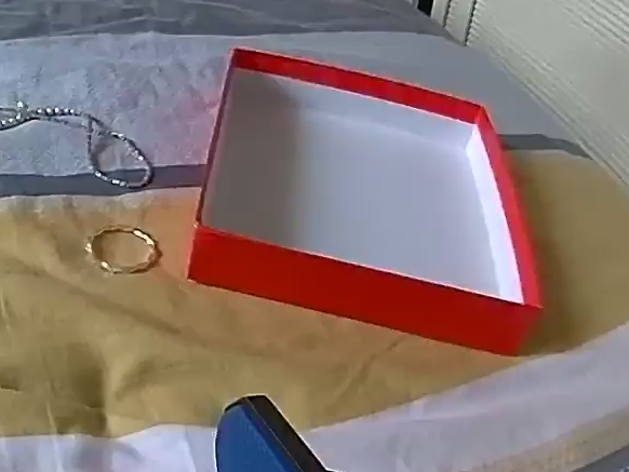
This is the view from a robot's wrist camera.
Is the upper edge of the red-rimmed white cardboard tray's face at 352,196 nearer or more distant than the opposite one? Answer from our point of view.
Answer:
more distant
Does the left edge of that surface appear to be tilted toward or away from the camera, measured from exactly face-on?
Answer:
toward the camera
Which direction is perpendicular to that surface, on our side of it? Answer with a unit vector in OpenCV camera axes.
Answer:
[0.28, -0.72, -0.64]
